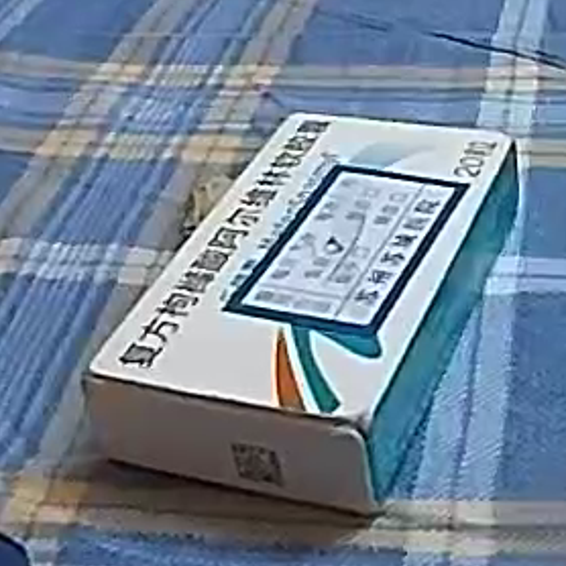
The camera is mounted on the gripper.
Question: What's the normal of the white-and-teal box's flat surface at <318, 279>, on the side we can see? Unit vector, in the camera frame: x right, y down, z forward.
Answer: (-0.13, -0.81, -0.58)

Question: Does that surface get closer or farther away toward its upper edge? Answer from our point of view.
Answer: farther away

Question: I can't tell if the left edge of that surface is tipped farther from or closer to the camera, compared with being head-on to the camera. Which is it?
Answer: farther

